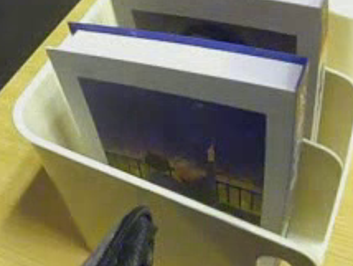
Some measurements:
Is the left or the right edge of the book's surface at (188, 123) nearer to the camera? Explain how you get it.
Normal (right, down, forward): (-0.44, 0.69, -0.58)
Result: The right edge
